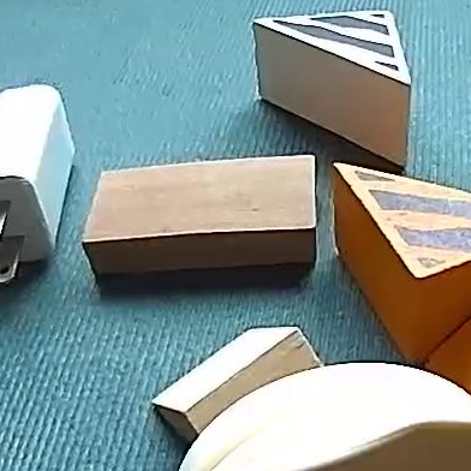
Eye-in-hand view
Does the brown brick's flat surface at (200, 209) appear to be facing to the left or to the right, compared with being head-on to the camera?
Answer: left
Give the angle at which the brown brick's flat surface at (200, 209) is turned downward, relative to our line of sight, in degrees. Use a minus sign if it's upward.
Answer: -46
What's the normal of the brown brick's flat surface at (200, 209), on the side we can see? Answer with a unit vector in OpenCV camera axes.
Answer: [-0.13, -0.69, -0.72]
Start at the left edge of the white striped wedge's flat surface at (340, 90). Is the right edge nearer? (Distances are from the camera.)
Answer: yes
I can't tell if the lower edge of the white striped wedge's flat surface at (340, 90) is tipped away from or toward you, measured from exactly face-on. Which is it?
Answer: away
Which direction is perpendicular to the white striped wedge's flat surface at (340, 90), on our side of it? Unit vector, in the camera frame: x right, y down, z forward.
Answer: [-0.71, 0.55, -0.44]
